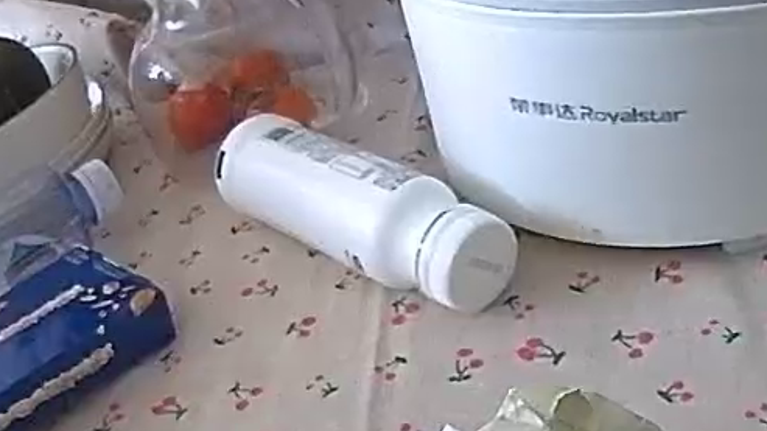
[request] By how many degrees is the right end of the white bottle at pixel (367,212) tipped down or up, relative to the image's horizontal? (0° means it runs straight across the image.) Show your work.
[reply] Ends: right (512,285); left (221,143)
Result: Down by 26°.
